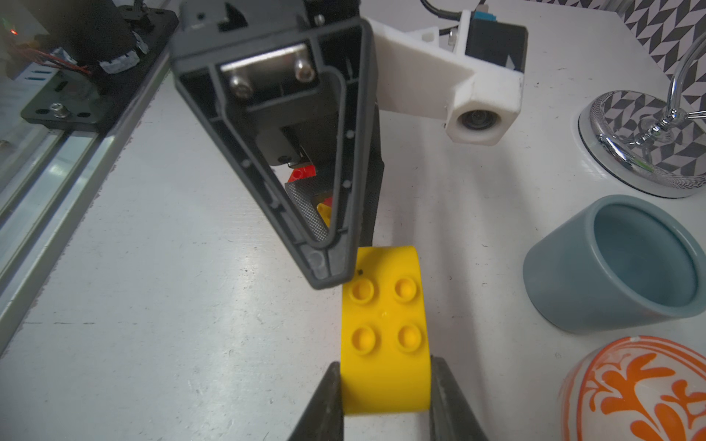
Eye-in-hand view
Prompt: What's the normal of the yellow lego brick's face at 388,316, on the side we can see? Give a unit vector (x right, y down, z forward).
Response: x=-0.02, y=-0.45, z=-0.89

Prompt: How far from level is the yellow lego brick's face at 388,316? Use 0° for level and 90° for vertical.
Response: 5°

